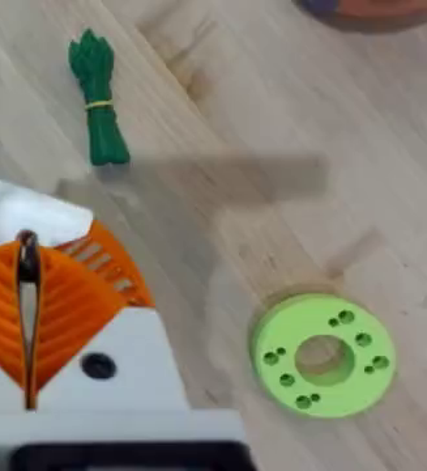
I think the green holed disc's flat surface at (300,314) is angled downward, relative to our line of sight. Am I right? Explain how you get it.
Normal (right, down, forward): [0.15, 0.17, -0.97]
Result: yes
